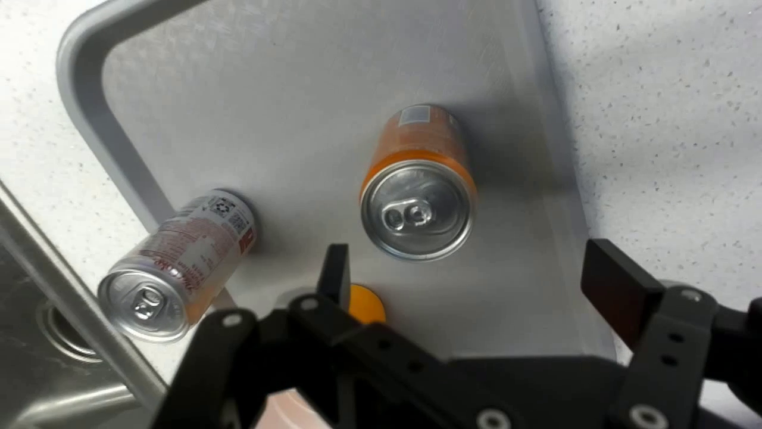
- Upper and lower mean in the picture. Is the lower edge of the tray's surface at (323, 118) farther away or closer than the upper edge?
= farther away
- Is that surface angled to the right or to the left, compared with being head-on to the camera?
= to the left
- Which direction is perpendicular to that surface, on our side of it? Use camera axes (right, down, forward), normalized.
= (-0.11, 0.45, -0.88)
